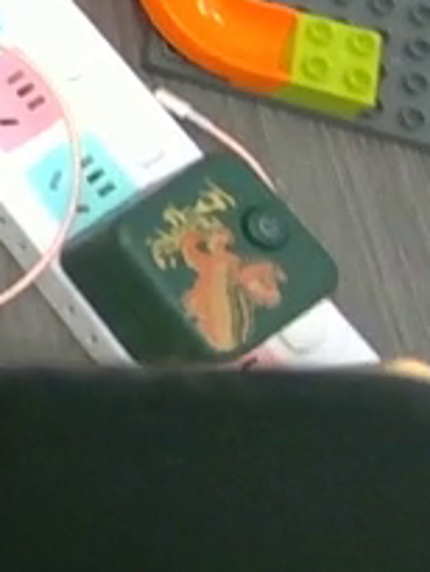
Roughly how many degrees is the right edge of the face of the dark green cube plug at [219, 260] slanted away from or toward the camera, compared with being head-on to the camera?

Away by 25 degrees

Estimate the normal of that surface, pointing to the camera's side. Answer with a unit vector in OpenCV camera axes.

(0.42, -0.17, -0.89)

